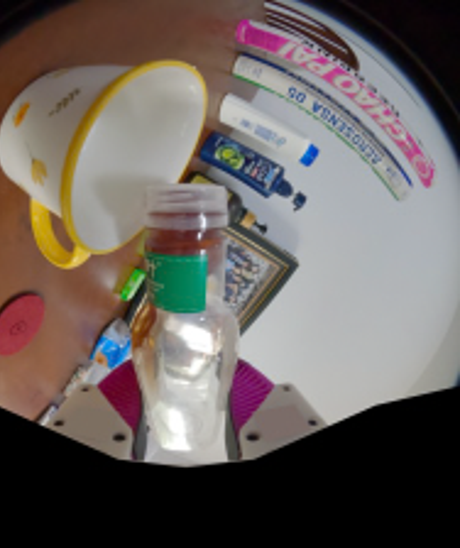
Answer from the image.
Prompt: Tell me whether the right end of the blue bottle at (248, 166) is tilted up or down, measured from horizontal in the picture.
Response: down

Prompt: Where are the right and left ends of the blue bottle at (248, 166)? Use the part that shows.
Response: (291, 193) and (204, 143)

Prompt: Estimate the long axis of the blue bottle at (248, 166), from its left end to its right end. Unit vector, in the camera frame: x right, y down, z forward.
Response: (0.84, 0.52, 0.14)

